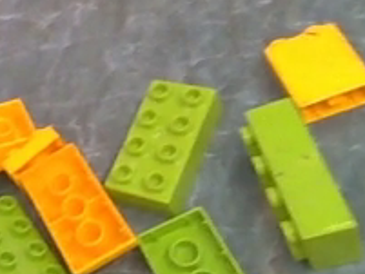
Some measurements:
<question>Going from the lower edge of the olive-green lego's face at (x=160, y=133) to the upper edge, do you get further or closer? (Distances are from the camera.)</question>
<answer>Further</answer>
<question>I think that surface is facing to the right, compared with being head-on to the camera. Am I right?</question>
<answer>No</answer>
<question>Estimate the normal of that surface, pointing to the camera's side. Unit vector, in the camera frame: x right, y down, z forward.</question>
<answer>[-0.22, -0.52, -0.83]</answer>
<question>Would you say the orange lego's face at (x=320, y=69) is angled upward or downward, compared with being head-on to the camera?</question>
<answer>Up</answer>
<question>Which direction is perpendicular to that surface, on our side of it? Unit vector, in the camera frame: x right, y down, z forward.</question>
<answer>[-0.21, -0.51, -0.84]</answer>
